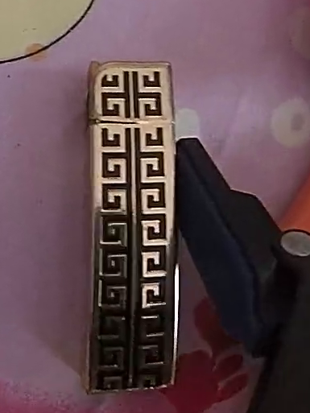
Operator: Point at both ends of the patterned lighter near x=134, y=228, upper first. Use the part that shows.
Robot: x=128, y=60 and x=131, y=392
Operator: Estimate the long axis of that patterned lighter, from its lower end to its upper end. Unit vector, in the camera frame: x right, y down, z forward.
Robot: [-0.04, -1.00, 0.05]
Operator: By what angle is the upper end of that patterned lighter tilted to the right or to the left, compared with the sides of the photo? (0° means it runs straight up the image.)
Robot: 0 degrees
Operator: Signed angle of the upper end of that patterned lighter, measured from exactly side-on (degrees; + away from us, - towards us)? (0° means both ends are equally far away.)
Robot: 1
